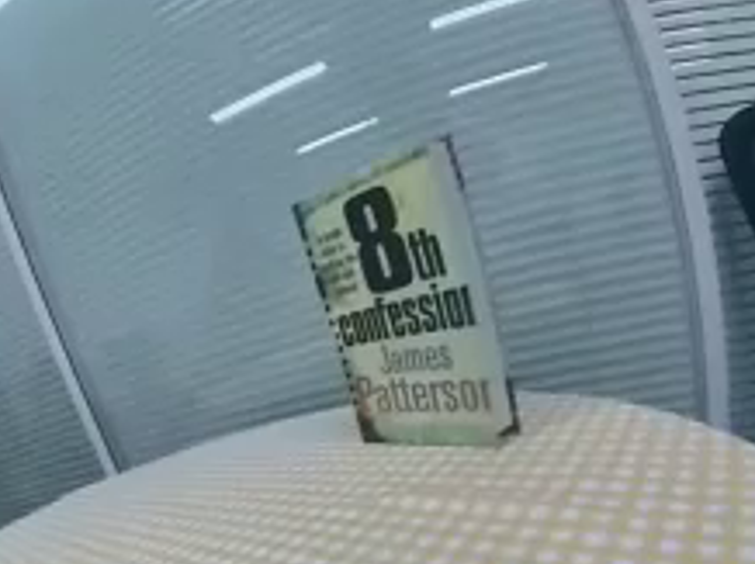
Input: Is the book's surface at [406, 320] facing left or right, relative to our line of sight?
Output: left
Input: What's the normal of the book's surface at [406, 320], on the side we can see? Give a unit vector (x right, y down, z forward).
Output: [-0.65, 0.19, -0.73]
